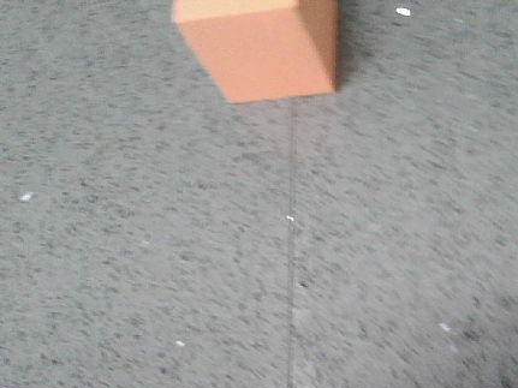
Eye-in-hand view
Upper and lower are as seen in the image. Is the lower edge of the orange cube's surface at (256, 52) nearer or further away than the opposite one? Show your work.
Normal (right, down, forward): [-0.07, 0.88, -0.46]
Result: further away

